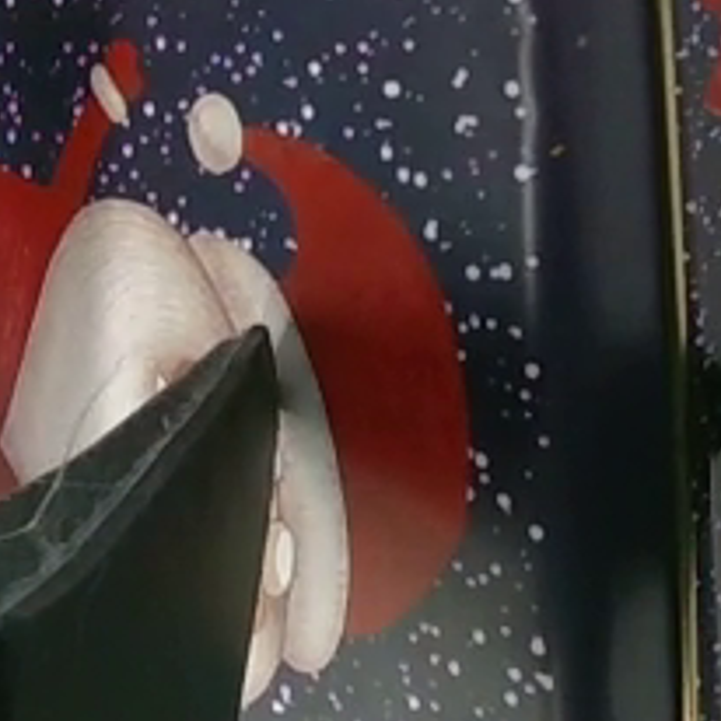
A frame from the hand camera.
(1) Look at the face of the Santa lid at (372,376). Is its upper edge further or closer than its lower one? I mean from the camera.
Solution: Closer.
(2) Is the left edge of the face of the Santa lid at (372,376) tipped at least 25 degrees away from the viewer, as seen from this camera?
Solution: Yes.
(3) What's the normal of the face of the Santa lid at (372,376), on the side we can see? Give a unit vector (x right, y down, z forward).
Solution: (-0.70, 0.26, -0.67)
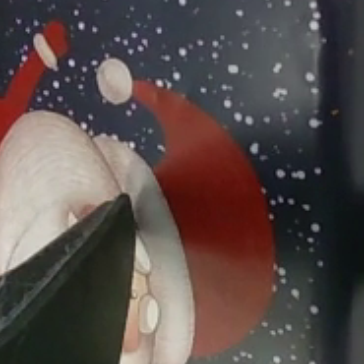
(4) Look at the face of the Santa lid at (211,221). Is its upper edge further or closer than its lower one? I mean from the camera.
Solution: Closer.
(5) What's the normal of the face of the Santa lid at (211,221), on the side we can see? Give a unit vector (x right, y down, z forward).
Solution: (-0.64, 0.33, -0.70)
